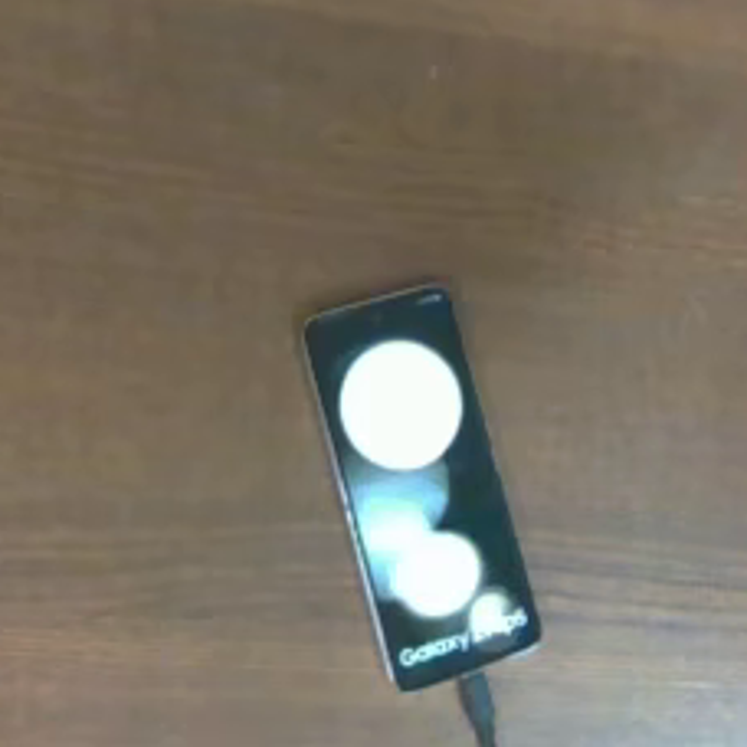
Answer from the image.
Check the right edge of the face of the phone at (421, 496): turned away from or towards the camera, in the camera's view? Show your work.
Normal (right, down, forward): [0.24, 0.00, -0.97]
Result: away from the camera
